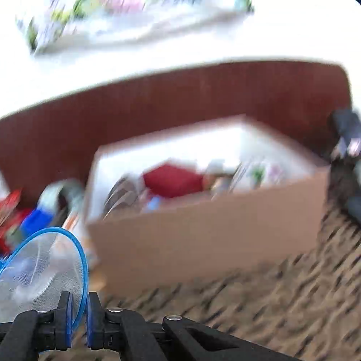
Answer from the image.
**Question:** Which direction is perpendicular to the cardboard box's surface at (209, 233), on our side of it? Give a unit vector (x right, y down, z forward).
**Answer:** (0.21, 0.41, -0.89)

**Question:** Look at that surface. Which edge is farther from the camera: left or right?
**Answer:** right

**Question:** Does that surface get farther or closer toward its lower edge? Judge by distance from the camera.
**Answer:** farther

